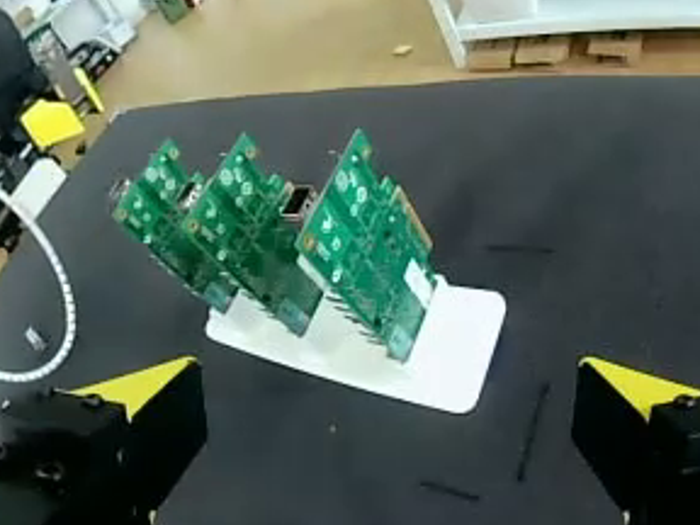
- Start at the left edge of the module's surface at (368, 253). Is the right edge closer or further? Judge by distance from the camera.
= Further
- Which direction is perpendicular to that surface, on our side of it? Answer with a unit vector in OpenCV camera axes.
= x=0.80, y=0.12, z=-0.59
